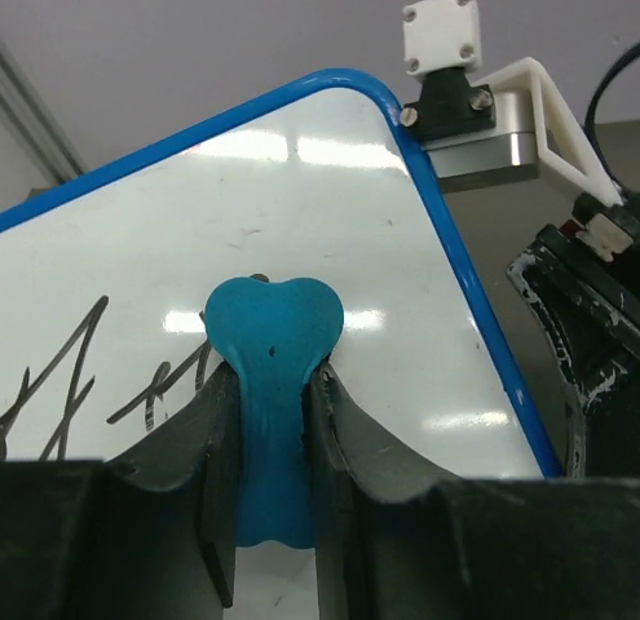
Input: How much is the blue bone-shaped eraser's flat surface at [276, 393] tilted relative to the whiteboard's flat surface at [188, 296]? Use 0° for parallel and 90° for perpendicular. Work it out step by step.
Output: Normal (right, down, forward): [0.05, -0.24, -0.97]
Other normal: [0.06, -0.03, -1.00]
Result: 13 deg
